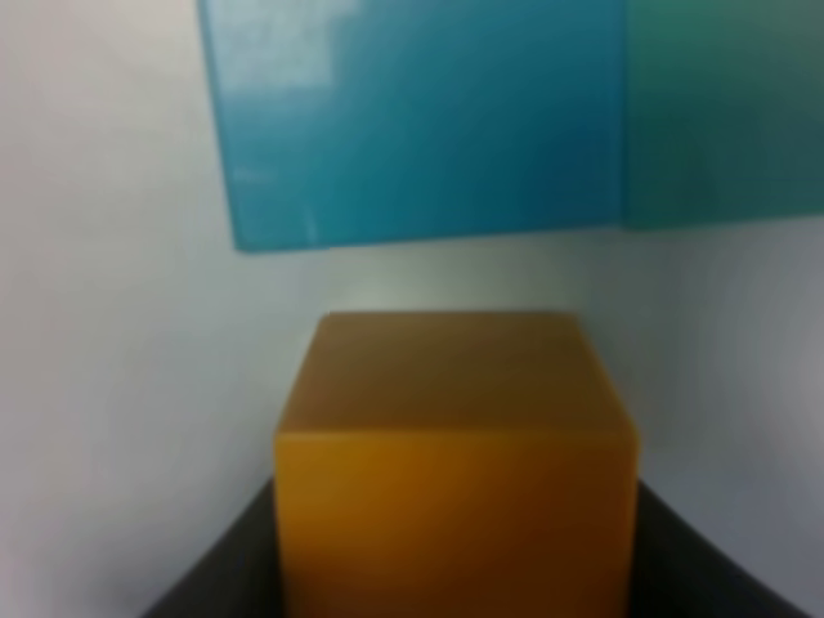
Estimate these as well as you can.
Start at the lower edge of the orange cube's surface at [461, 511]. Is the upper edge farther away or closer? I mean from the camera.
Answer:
Closer.
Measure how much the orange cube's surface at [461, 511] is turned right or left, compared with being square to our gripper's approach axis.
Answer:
Left by 1°.
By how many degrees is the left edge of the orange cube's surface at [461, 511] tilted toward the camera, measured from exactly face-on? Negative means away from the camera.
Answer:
5
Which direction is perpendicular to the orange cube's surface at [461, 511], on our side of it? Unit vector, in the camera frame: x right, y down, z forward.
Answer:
[0.01, 0.26, -0.97]
